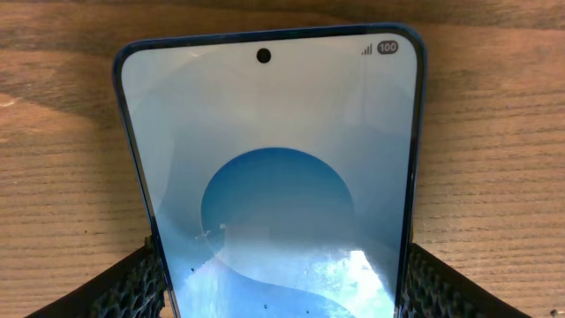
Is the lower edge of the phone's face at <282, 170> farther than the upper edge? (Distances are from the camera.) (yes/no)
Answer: yes
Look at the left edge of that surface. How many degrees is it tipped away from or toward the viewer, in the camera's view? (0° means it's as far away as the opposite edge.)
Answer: away by 2 deg
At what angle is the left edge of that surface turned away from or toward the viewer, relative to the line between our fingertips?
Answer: away by 1 deg
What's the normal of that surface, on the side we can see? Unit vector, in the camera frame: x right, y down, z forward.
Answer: [-0.03, 0.31, -0.95]
